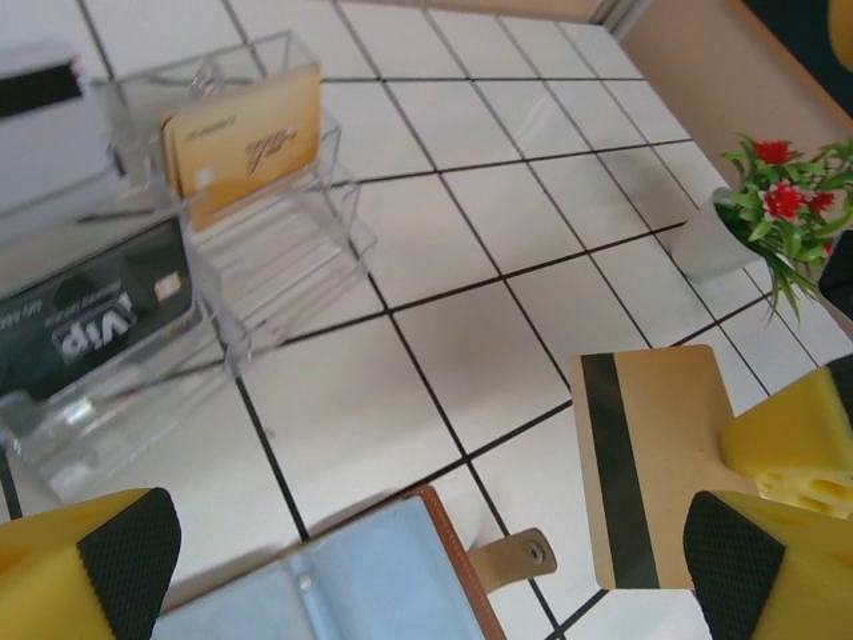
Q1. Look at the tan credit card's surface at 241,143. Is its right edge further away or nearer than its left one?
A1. Further away.

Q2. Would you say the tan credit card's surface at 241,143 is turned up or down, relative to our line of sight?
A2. Down.

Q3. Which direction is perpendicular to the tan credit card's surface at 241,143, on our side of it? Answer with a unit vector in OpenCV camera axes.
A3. (0.81, 0.51, -0.31)

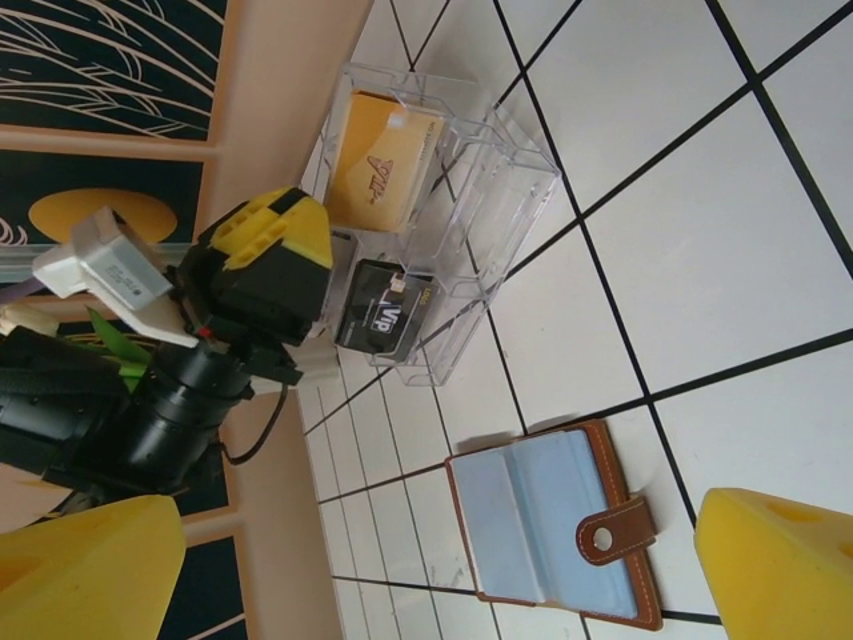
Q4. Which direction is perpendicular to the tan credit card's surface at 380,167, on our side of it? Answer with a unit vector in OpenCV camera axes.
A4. (0.10, 0.72, -0.68)

